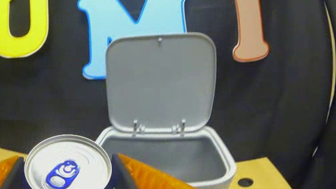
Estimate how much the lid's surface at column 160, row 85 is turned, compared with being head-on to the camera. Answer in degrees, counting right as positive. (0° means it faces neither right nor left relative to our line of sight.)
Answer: 4
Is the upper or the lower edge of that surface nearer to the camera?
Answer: the upper edge
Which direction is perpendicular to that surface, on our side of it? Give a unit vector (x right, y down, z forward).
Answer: x=0.09, y=0.40, z=-0.91
